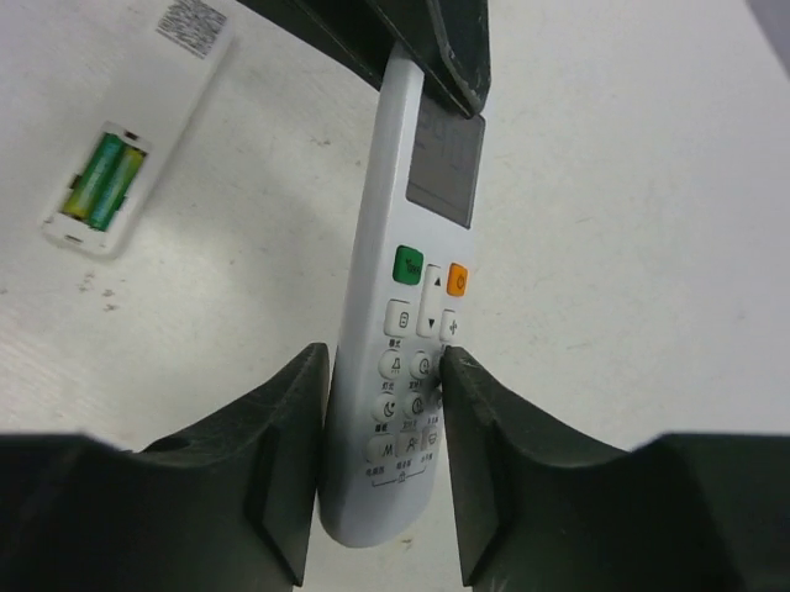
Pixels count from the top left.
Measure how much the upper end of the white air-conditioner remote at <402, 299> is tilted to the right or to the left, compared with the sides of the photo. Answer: 7 degrees to the right
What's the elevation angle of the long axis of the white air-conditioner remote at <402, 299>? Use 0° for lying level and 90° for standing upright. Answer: 3 degrees
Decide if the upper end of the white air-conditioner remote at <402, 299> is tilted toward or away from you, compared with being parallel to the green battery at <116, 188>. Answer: toward me
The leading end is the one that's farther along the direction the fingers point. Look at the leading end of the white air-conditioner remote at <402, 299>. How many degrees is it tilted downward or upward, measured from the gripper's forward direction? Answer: 39 degrees upward
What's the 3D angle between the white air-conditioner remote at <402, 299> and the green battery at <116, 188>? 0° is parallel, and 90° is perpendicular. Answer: 18 degrees
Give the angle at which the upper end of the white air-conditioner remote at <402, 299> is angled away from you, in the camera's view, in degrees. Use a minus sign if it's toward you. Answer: 1
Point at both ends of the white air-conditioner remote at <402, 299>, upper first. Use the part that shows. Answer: <435, 51> and <369, 549>
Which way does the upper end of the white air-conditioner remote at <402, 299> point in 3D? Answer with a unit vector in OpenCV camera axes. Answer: [0.13, -0.99, 0.02]
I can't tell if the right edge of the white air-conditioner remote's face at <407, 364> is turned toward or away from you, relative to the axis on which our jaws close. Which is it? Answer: away from me
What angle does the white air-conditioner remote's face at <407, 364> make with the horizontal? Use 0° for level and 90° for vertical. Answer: 21 degrees
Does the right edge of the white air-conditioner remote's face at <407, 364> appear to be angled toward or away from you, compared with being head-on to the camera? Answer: away from me
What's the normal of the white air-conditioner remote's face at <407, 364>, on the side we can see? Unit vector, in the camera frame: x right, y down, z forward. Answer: [0.70, 0.09, -0.71]
